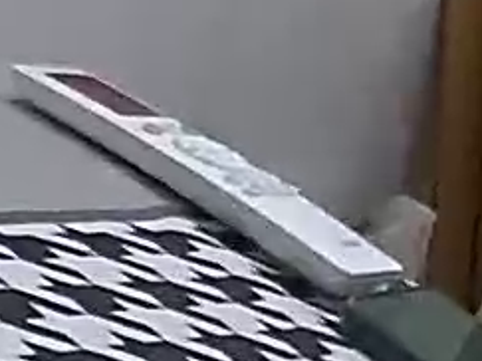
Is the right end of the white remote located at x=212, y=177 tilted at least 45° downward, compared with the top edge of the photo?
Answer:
No
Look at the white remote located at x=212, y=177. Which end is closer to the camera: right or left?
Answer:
Right
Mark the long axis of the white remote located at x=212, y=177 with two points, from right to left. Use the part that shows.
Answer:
x=398, y=301 and x=17, y=66
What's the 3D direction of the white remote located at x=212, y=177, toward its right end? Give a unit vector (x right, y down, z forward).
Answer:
[0.76, 0.44, -0.48]
